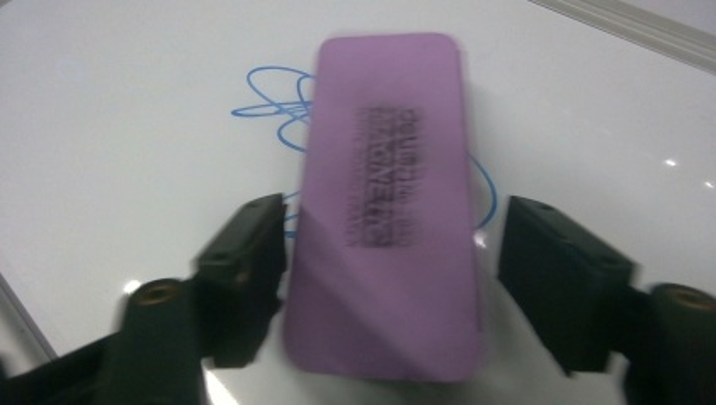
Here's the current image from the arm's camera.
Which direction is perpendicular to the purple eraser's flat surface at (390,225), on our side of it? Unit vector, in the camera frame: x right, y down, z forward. [-0.10, -0.32, -0.94]
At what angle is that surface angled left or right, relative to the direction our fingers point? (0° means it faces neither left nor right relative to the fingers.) 8 degrees left.
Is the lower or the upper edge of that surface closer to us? The lower edge.
